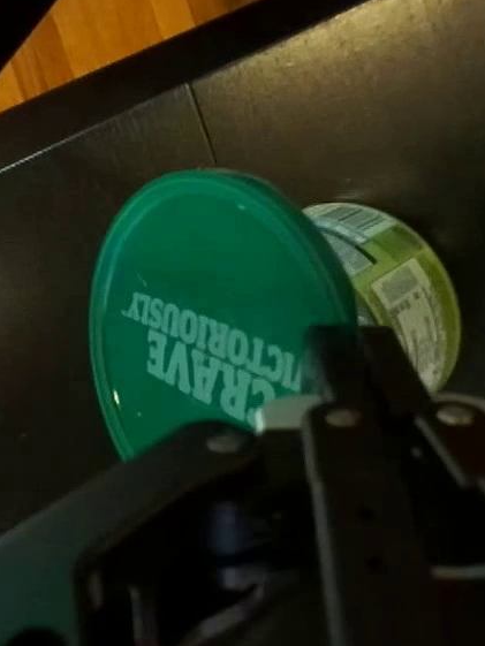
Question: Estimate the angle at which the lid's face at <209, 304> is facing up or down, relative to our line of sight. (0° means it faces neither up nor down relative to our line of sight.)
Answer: down by 10 degrees

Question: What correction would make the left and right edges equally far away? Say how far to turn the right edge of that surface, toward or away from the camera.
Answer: turn it away from the camera by 38 degrees

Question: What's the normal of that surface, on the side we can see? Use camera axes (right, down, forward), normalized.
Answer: x=-0.58, y=0.16, z=-0.80

